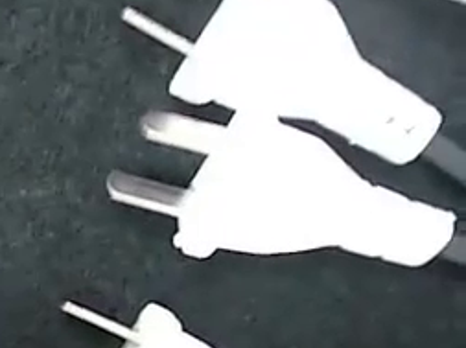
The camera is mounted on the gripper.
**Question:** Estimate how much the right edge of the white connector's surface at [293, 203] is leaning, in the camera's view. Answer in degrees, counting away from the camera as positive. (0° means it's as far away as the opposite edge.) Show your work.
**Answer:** Normal (right, down, forward): x=0.30, y=0.09, z=-0.95
Result: 21

